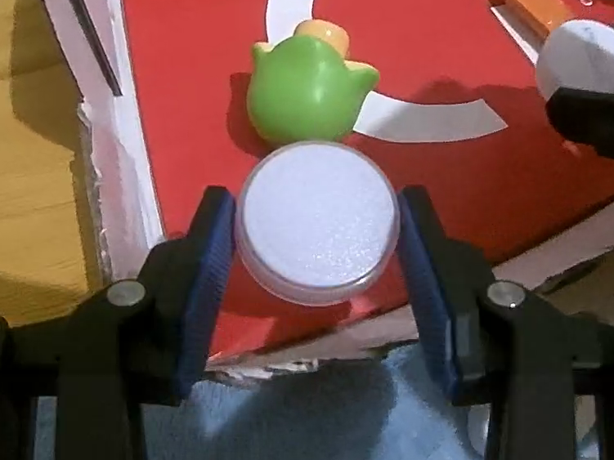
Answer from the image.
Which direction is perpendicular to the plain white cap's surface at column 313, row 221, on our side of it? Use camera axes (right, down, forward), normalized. [0.02, -0.28, -0.96]
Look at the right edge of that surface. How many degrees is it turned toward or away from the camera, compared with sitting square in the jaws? away by 1 deg
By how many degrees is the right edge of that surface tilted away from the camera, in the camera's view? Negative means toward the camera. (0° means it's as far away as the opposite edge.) 2
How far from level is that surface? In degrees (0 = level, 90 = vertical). 3 deg
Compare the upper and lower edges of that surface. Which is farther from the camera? upper
